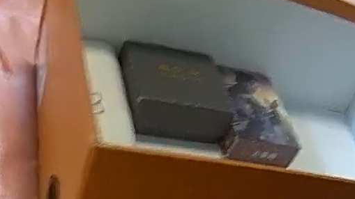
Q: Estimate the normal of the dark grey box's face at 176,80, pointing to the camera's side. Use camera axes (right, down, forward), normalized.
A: (0.37, -0.69, -0.62)
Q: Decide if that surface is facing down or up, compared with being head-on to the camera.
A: Up.
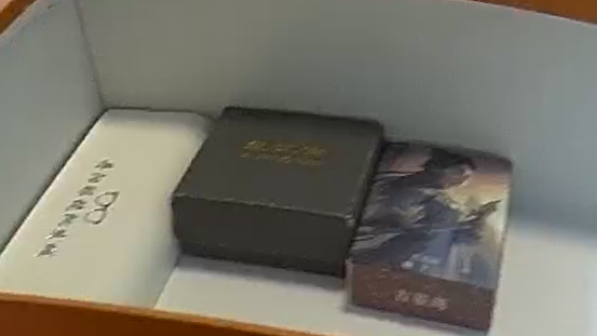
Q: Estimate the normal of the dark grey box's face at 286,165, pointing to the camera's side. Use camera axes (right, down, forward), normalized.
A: (-0.05, -0.79, -0.61)
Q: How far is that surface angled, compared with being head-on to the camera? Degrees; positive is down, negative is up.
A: -53
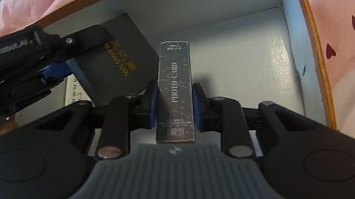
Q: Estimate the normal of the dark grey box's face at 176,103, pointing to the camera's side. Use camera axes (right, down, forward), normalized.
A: (-0.04, -0.55, -0.84)
